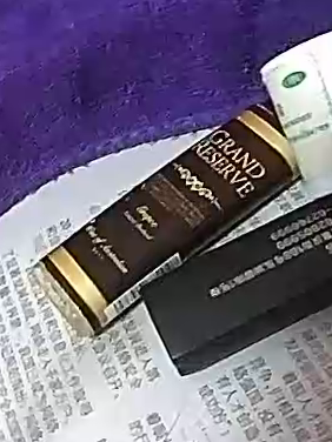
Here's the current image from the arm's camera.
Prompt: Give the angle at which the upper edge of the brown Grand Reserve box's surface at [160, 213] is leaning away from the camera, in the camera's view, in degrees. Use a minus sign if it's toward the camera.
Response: 37

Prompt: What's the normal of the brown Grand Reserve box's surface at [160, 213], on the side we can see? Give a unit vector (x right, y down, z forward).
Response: [-0.18, -0.58, -0.80]

